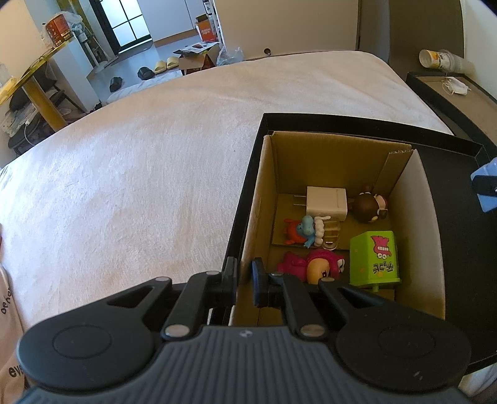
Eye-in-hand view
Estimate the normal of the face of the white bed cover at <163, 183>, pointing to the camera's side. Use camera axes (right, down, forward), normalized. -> [-0.16, -0.53, -0.83]
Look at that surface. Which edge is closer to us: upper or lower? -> Lower.
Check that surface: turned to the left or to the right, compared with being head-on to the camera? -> Left.
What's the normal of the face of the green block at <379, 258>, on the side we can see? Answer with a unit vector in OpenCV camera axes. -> [-0.17, -0.46, -0.87]
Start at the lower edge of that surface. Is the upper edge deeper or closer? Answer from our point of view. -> Deeper.
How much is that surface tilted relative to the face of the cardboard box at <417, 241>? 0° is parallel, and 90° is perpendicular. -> 86°.
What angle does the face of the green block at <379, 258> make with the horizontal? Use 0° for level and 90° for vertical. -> 4°.
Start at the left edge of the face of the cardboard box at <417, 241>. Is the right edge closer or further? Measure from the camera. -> Closer.
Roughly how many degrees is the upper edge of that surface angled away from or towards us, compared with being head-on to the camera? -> Away by 5°.
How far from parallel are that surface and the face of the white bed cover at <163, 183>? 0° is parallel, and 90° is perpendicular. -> 86°.
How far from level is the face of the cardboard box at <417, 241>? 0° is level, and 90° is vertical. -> 86°.
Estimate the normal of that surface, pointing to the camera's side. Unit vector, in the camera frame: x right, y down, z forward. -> [-0.99, -0.08, 0.15]
